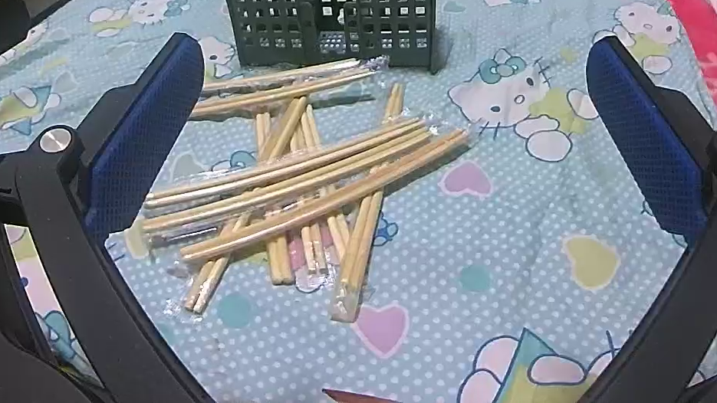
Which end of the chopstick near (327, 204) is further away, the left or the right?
The right end.
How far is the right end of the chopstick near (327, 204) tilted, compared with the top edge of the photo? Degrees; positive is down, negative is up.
-24
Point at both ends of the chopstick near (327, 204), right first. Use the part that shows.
(467, 132) and (181, 258)
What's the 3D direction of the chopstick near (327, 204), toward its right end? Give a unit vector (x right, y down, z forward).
[0.84, -0.45, 0.30]
